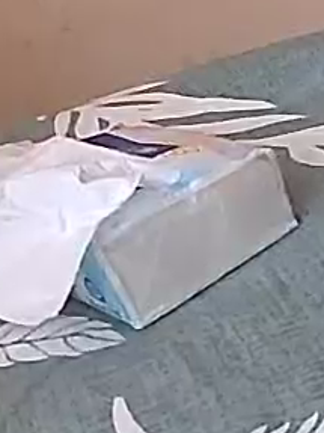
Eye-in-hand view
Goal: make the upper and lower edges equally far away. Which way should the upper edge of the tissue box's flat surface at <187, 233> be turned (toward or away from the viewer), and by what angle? Turn it away from the viewer by 9°
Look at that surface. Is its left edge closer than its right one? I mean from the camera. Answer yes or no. Yes
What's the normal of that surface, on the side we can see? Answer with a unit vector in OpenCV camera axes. x=0.52, y=0.12, z=-0.84
